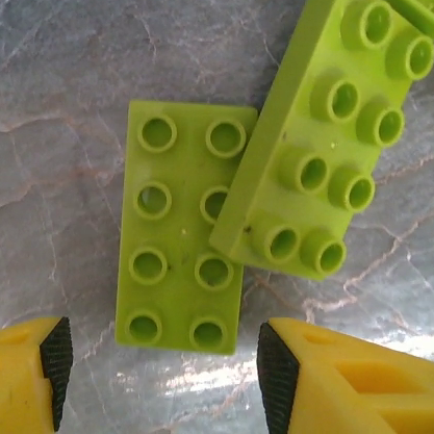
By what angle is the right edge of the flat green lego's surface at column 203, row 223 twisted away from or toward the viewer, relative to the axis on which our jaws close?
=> Toward the viewer by 3 deg
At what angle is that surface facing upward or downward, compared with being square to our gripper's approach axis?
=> Upward by 19 deg
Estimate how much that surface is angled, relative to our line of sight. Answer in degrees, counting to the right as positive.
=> 2
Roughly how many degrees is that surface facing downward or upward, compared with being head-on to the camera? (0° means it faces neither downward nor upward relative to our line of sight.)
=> Downward by 12 deg
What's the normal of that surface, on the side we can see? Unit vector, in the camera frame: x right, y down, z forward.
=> (0.07, 0.19, -0.98)
